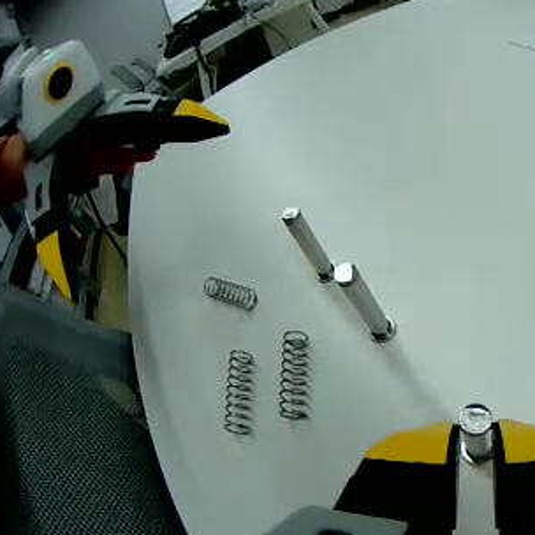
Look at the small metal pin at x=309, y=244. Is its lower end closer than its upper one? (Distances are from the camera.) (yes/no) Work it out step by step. Ends: lower x=332, y=279; upper x=287, y=209
Axis, upper to lower (right, down, forward): (0.50, 0.58, 0.64)
Result: no
